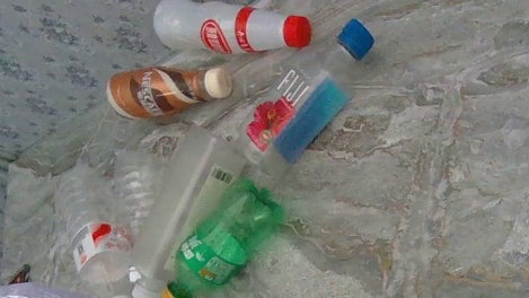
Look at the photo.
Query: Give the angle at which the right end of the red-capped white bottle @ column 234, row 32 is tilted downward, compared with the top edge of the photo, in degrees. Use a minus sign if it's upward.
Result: 0
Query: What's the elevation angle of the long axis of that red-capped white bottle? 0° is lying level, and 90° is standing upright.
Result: 10°
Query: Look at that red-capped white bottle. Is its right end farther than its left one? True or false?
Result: false
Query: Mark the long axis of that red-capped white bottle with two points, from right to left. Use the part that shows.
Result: column 310, row 33 and column 154, row 31
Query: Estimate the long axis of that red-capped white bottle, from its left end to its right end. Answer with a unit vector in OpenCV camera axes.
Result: x=0.84, y=0.09, z=-0.54
